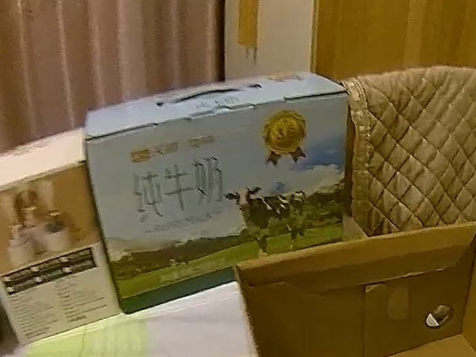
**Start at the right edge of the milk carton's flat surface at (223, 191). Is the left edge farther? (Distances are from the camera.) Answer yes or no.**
No.

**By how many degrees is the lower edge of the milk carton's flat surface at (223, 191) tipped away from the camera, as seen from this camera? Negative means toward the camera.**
22

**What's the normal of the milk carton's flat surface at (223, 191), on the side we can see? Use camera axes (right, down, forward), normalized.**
x=0.26, y=0.34, z=-0.90

